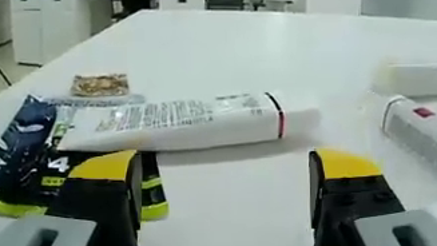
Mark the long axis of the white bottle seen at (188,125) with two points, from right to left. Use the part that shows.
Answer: (318,108) and (58,128)
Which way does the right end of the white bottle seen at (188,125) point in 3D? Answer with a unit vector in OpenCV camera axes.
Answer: x=0.99, y=-0.11, z=0.04
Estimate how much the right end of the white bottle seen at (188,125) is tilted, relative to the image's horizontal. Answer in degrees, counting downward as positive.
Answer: -4
